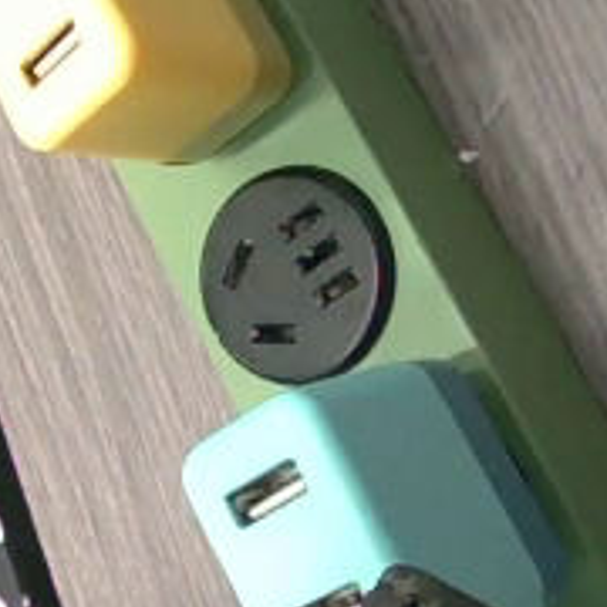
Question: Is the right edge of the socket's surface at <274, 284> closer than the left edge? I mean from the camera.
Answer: yes

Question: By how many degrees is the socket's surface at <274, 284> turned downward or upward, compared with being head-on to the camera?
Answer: 3 degrees down

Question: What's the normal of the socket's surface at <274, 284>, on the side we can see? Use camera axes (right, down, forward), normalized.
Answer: x=-0.52, y=0.05, z=-0.86

